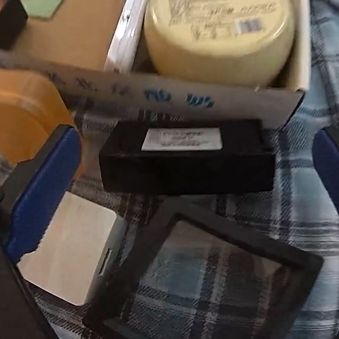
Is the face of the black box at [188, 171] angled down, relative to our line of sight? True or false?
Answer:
true
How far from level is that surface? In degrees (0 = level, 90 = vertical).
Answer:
49 degrees
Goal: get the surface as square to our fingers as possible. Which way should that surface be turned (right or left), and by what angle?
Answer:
turn it left by 1 degree
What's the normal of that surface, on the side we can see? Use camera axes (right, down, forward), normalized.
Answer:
(-0.05, 0.51, -0.86)
